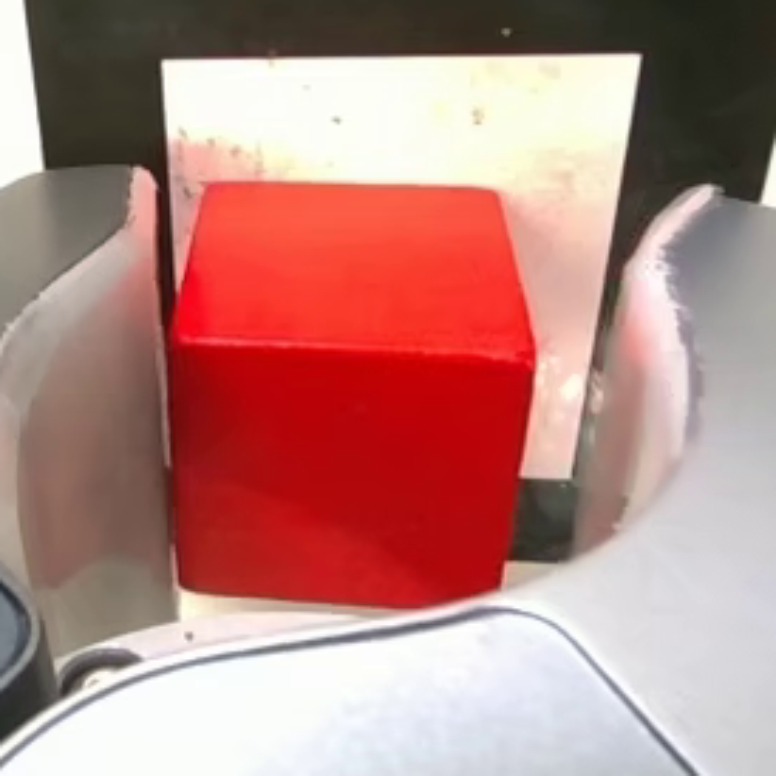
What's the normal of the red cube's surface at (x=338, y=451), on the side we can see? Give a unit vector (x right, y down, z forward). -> (0.00, 0.50, -0.87)
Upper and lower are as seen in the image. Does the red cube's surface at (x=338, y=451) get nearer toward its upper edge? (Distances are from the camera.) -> yes
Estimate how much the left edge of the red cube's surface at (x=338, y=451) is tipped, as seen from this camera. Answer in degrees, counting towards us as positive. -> -3
